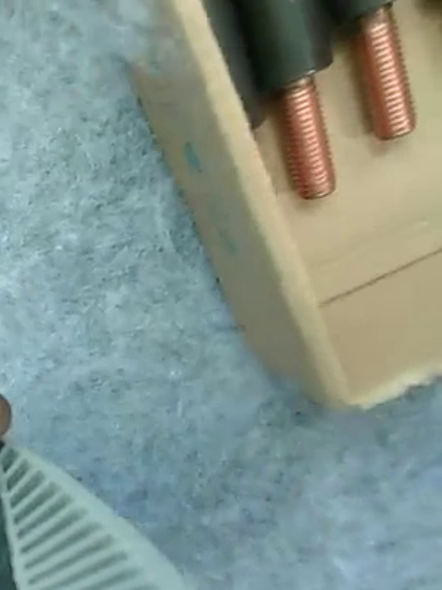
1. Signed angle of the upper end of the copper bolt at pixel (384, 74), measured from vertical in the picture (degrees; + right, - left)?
-10
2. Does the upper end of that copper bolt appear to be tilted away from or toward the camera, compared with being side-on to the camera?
toward
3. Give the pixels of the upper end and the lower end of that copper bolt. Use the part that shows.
(372, 9) and (395, 137)
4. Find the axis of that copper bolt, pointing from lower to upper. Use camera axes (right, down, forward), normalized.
[-0.25, -0.87, -0.42]
